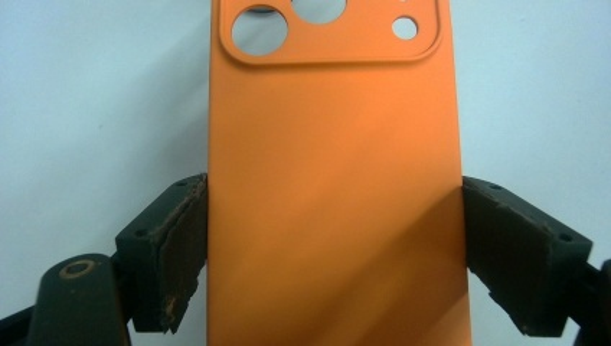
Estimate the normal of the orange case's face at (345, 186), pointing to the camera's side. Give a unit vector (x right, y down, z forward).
[0.01, -0.06, -1.00]
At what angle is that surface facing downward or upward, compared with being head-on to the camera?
1 degree upward
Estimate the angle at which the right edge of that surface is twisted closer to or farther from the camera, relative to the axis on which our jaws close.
1 degree farther from the camera
